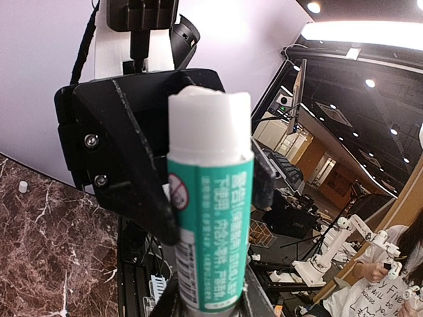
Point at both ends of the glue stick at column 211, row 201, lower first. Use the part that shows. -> column 213, row 316 and column 207, row 85
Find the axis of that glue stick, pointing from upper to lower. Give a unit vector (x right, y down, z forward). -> (0.02, 0.96, 0.27)
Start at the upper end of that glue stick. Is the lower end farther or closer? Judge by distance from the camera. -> Farther.
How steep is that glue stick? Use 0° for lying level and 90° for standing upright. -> 58 degrees.
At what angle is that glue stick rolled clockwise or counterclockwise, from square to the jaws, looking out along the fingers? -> 0 degrees.
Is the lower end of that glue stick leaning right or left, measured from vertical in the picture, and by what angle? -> 1 degree right.
